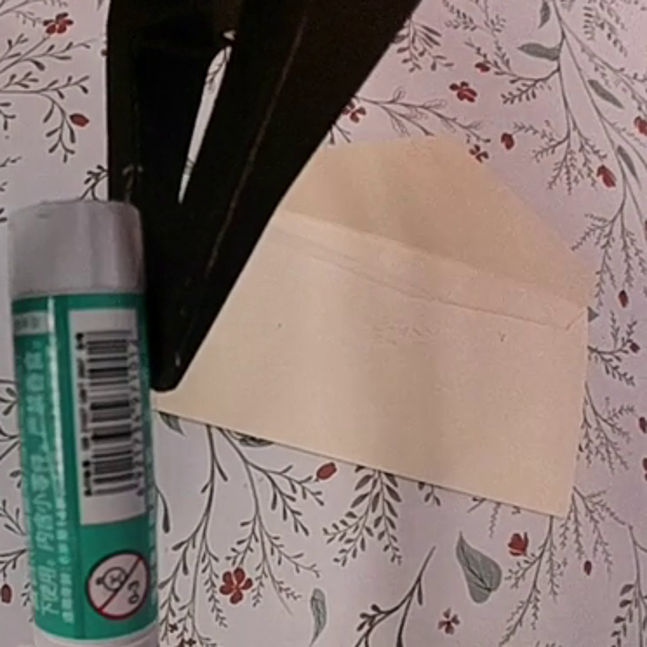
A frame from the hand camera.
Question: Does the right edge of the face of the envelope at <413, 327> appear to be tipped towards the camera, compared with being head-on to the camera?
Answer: no

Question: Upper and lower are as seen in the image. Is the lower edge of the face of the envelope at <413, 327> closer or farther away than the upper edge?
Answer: closer

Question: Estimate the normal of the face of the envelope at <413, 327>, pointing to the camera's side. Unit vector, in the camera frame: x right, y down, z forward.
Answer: [0.22, -0.32, -0.92]

